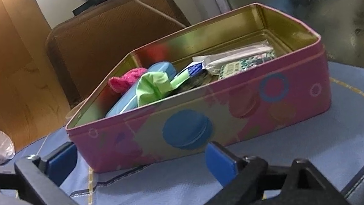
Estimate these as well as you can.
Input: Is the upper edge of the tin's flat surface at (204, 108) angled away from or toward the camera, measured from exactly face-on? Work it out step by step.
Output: Normal (right, down, forward): (-0.10, 0.47, -0.88)
Result: toward
